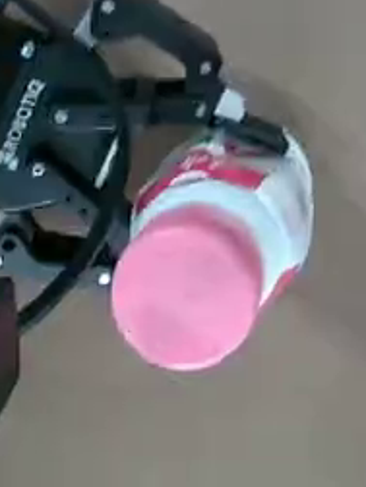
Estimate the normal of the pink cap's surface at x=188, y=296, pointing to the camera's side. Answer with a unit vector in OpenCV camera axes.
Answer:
(-0.21, 0.23, -0.95)
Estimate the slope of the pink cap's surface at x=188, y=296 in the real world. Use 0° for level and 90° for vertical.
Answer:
5°
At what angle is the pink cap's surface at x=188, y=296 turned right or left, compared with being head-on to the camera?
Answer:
left by 12°
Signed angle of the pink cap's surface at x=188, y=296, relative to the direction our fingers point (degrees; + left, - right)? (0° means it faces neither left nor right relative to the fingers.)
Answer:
7
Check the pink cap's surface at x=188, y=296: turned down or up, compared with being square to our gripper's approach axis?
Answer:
up
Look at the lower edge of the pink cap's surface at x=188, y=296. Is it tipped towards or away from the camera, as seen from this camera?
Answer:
away
